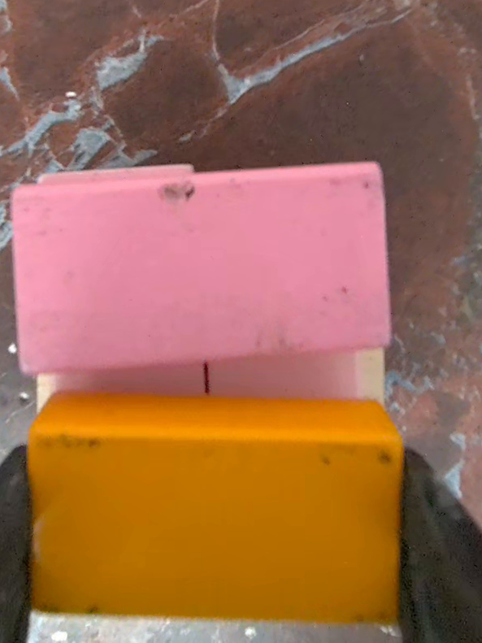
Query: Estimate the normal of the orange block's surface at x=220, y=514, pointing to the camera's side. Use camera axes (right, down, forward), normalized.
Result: (0.07, 0.29, -0.95)
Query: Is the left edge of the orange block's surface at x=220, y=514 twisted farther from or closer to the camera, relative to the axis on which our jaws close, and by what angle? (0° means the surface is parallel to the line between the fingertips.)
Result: 0°
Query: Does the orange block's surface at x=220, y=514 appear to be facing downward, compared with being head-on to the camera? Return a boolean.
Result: true
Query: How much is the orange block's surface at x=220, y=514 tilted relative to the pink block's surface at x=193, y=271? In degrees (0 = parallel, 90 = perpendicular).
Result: 2°
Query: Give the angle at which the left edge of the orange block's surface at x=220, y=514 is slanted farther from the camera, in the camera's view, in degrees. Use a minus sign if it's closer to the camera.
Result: -2
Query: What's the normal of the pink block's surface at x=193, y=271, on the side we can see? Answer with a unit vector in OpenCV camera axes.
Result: (0.08, 0.27, -0.96)
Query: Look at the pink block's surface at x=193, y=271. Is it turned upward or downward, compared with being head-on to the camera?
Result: down
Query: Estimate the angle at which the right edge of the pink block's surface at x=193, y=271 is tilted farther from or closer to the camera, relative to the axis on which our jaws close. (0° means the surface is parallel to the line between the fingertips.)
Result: farther by 1°
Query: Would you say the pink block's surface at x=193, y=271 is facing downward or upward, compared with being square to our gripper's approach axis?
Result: up
